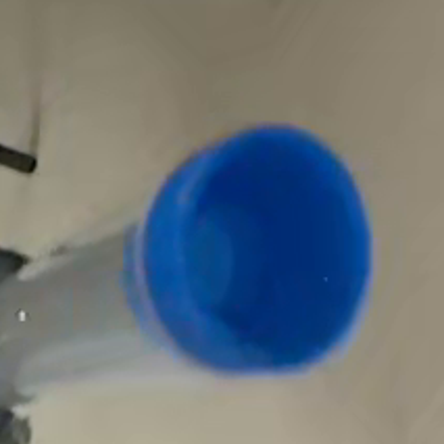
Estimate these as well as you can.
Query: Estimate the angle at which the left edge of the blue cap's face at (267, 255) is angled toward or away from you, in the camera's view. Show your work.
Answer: Normal (right, down, forward): x=-0.03, y=0.08, z=-1.00
Result: 0 deg
